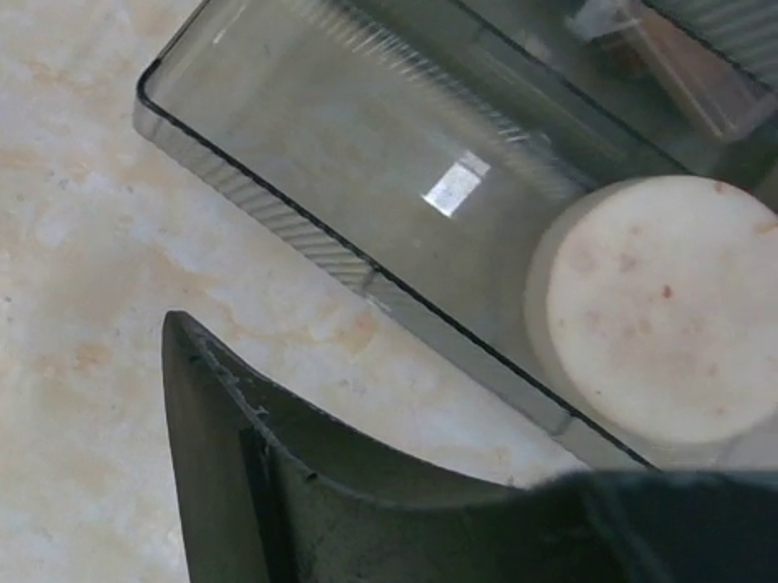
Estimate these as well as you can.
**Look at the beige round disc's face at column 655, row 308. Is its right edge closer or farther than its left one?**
Farther.

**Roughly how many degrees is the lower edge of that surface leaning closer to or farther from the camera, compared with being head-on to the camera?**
Farther by 3°.

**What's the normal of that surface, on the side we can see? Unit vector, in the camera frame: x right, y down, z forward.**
[0.38, 0.04, -0.92]

